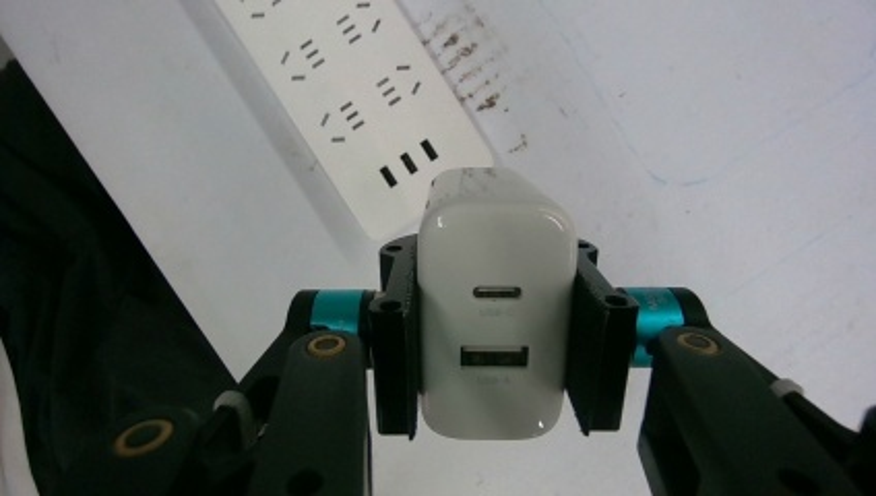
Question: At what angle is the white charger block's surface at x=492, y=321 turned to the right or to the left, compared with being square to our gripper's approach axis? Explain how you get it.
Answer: Normal (right, down, forward): [0.00, 0.28, -0.96]
Fingers: [-0.01, -0.31, 0.95]
Result: to the left by 1 deg

